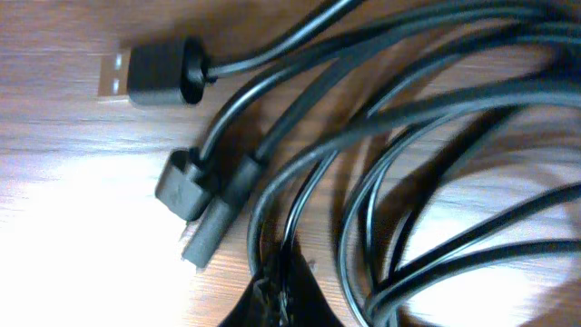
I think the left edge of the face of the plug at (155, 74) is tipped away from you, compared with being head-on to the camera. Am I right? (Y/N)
Y
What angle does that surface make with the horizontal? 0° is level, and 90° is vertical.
25°.
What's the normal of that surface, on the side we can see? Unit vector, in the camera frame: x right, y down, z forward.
[-0.25, -0.01, -0.97]
